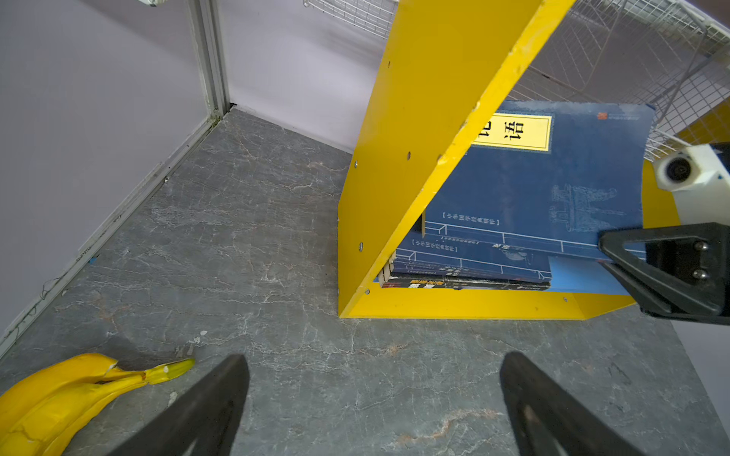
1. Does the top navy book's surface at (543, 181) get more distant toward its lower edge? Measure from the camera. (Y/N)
N
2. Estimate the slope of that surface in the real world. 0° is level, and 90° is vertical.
34 deg.
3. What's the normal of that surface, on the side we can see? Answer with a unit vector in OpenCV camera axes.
x=-0.04, y=-0.10, z=-0.99
